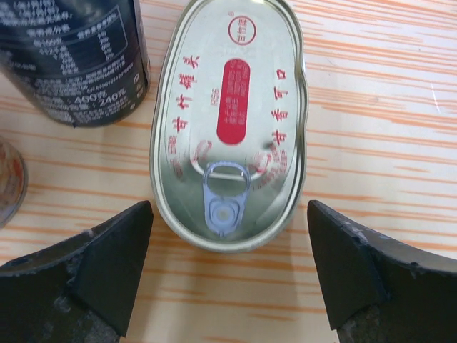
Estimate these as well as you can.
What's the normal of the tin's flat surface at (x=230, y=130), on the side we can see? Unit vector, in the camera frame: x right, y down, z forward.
x=0.09, y=-0.32, z=-0.94
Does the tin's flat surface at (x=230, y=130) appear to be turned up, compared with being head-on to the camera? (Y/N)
Y
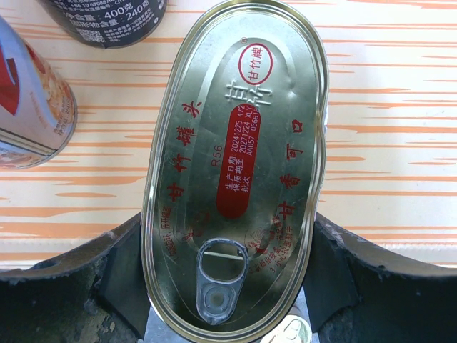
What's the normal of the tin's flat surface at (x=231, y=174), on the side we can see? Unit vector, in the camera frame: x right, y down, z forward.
x=-0.01, y=-0.14, z=-0.99
